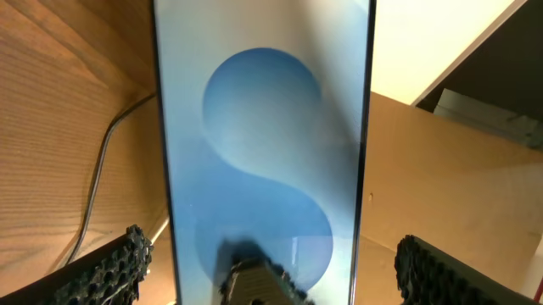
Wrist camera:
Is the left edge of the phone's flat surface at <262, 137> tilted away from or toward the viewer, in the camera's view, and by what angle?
0°
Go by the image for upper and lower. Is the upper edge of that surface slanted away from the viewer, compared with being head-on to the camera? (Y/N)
N
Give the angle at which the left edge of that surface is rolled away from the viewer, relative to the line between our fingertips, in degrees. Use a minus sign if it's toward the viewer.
-2
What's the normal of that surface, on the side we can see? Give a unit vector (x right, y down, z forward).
[0.03, 0.24, -0.97]
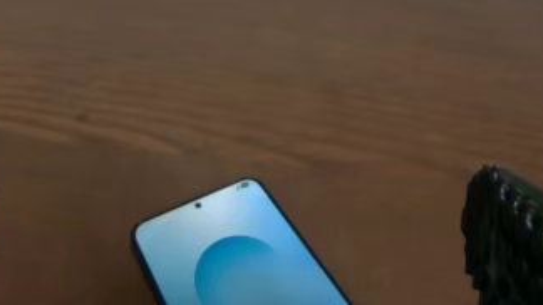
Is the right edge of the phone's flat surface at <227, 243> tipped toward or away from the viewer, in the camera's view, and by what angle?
away from the viewer by 4°
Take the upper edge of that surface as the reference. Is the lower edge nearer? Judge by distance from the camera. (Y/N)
Y
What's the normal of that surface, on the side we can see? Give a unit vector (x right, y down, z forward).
[0.11, -0.67, -0.74]
